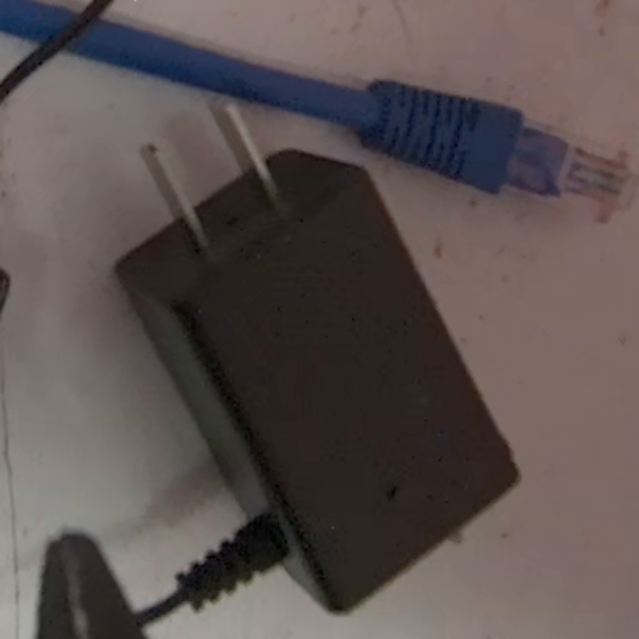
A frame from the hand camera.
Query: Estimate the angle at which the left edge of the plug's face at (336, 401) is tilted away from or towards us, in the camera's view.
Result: 32 degrees towards us
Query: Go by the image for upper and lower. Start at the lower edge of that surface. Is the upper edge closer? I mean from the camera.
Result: yes
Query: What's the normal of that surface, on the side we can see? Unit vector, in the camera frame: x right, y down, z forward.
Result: [0.50, 0.23, -0.84]
